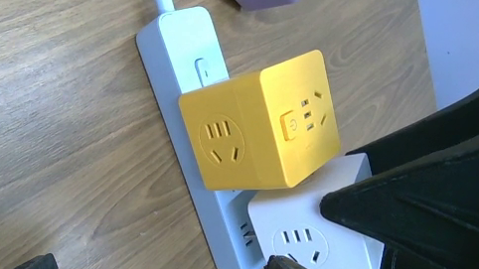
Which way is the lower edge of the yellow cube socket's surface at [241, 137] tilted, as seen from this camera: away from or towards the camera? away from the camera
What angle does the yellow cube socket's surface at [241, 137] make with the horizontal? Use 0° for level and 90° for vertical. 89 deg
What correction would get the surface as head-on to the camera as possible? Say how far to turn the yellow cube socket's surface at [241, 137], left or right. turn it 37 deg right
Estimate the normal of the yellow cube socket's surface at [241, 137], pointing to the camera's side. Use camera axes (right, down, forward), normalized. [-0.58, 0.29, -0.76]
